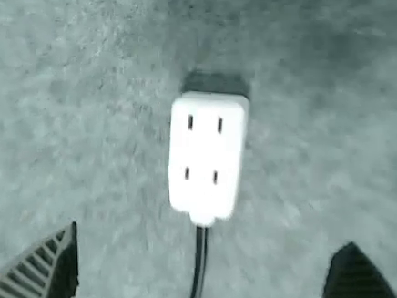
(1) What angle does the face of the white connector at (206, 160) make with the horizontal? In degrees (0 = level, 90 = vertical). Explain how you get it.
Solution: Normal (right, down, forward): (-0.19, 0.24, -0.95)
Up: (-0.25, 0.22, -0.94)
Result: 4 degrees
